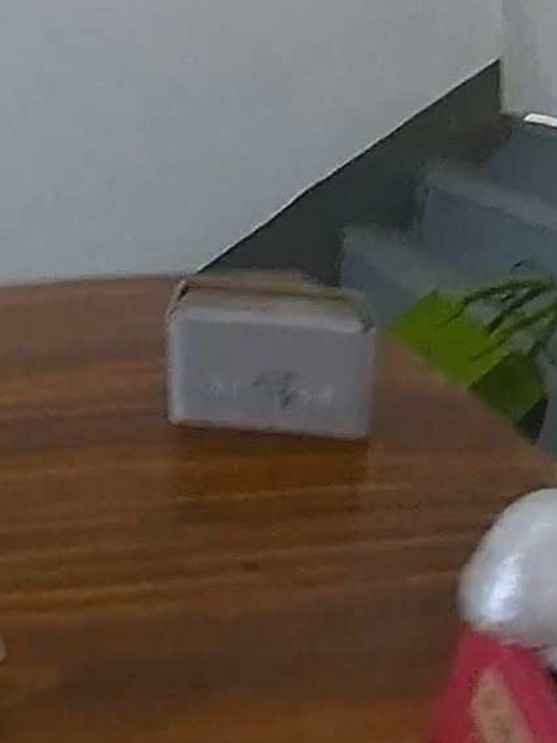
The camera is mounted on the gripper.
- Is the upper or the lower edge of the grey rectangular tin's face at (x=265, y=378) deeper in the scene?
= lower
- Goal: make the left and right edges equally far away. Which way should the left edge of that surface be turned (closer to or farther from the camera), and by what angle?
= 0°
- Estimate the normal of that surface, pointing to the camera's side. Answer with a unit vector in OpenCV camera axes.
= [0.01, 0.29, -0.96]
